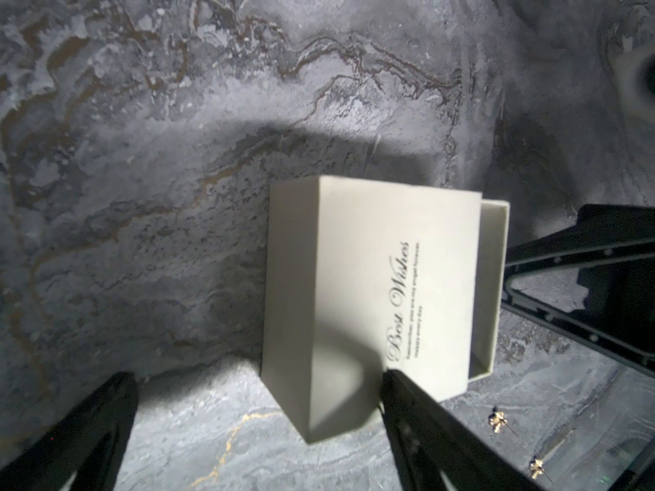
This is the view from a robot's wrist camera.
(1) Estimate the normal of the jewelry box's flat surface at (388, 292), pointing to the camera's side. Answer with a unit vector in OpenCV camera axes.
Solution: (0.61, 0.09, -0.79)
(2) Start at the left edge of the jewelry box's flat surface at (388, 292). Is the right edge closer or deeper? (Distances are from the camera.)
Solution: Deeper.
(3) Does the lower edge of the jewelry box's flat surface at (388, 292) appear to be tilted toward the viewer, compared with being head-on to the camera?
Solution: No.
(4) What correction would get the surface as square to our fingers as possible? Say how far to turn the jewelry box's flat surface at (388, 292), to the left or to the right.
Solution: Turn it 25 deg to the left.
